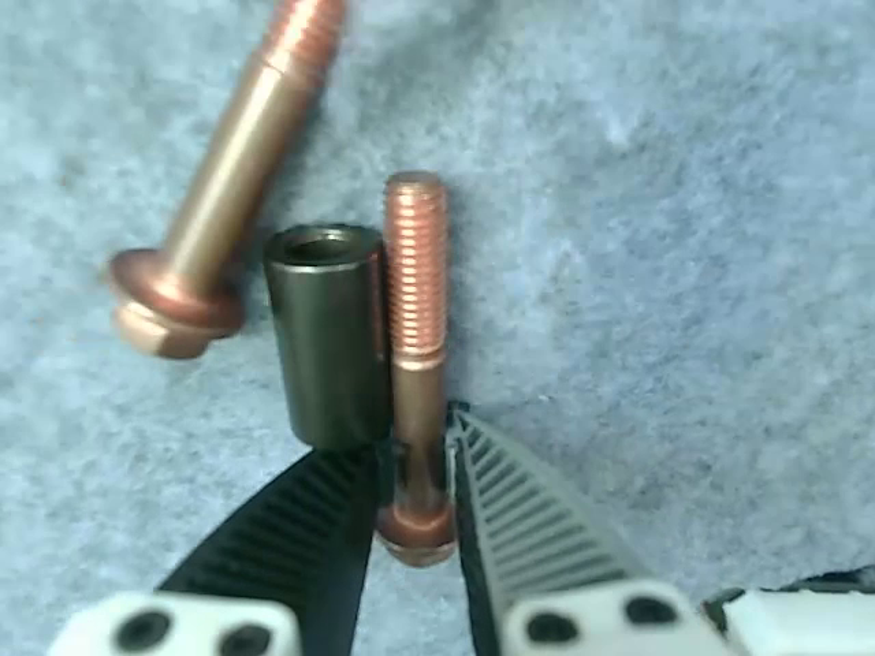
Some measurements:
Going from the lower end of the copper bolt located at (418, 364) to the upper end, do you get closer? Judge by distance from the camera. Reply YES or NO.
YES
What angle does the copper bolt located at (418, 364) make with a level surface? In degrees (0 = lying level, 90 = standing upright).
1°.
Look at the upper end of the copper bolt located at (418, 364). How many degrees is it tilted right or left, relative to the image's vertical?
0°.
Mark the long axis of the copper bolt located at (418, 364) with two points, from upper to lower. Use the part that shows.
(417, 172) and (419, 565)
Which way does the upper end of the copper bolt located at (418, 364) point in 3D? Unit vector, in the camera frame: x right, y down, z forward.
x=0.01, y=-0.84, z=-0.54
